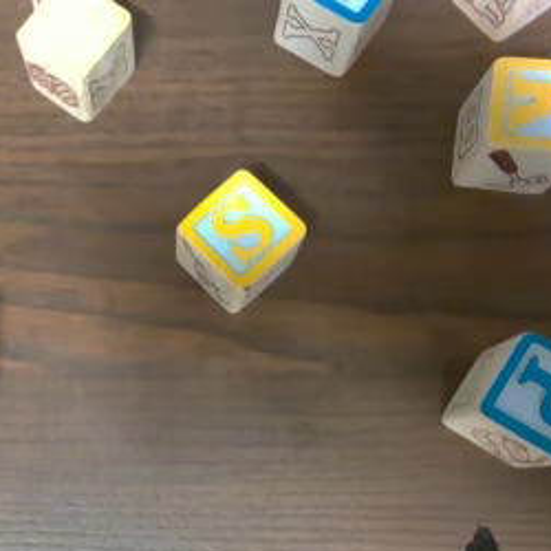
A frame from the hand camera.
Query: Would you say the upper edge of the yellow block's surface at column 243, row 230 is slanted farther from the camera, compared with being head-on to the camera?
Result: Yes
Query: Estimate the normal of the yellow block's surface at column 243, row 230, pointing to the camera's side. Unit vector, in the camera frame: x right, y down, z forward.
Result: (0.13, -0.29, -0.95)
